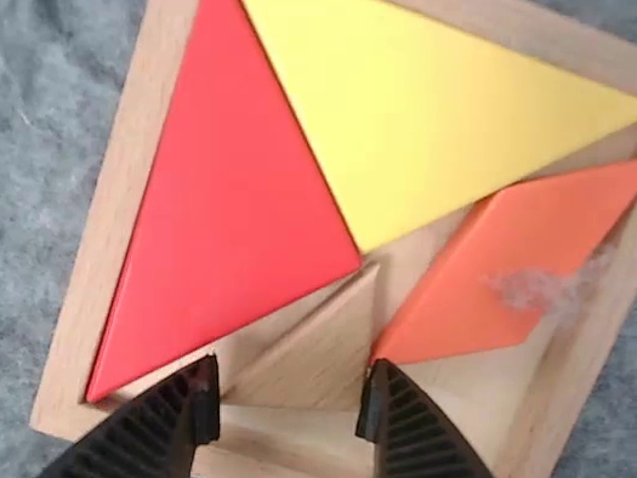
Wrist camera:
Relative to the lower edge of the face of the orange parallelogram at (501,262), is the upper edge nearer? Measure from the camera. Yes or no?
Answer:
yes
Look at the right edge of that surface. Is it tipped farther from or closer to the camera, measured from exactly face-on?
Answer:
farther from the camera
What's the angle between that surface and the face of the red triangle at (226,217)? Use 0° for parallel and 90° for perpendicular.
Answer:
5°
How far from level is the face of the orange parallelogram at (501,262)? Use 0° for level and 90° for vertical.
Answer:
4°
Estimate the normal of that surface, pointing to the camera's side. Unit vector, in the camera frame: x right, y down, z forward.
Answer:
x=0.13, y=0.18, z=-0.97
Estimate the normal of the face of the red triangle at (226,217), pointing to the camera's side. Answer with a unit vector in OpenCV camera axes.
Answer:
x=0.13, y=0.10, z=-0.99
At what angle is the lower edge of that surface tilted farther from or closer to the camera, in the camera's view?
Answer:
3° farther from the camera
